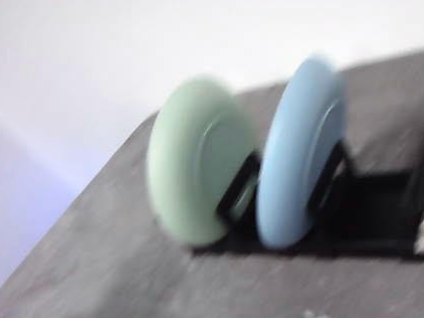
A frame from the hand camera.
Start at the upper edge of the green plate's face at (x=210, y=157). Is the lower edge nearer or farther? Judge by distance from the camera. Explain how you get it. Normal (right, down, forward): (0.77, 0.10, -0.63)
Result: farther
